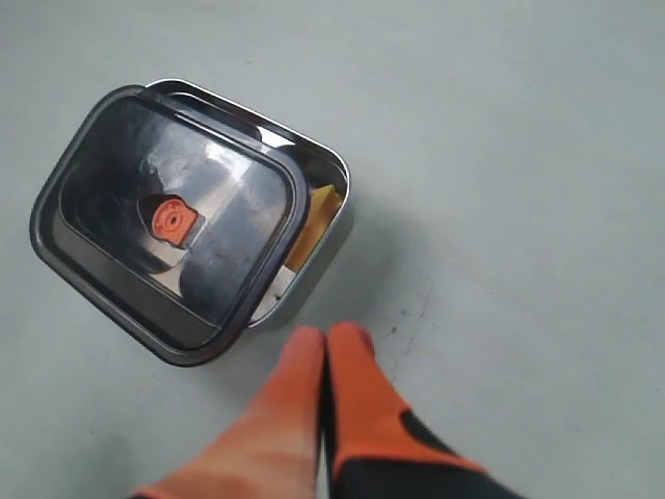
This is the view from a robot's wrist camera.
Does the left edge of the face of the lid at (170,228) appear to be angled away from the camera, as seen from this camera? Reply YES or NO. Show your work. Normal (right, down, forward): x=-0.26, y=-0.32, z=-0.91
Result: YES
